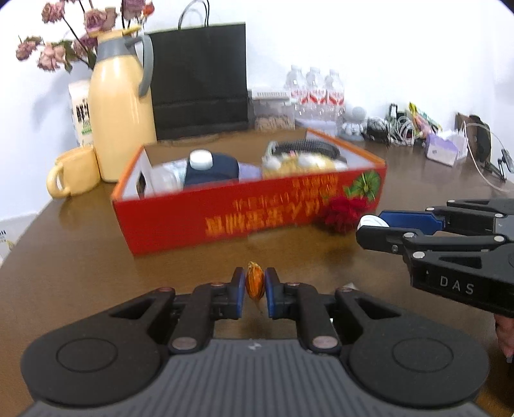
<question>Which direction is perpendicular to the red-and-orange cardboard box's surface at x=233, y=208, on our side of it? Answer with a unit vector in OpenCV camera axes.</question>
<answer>(0.30, 0.52, -0.80)</answer>
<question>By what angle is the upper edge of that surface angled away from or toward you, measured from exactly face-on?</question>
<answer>33 deg toward me</answer>
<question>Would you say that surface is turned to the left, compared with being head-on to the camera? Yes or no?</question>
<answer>no</answer>
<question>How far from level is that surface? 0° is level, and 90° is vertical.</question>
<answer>86 deg</answer>
